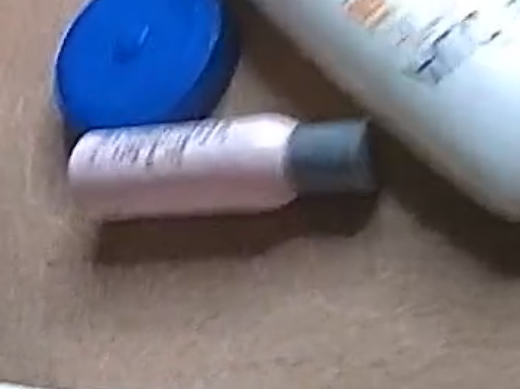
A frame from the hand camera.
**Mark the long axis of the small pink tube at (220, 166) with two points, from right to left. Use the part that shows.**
(373, 155) and (68, 179)

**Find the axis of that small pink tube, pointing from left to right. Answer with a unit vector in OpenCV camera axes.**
[0.93, -0.06, -0.37]

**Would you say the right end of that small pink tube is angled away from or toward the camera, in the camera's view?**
toward

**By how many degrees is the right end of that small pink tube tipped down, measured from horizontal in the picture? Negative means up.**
-4

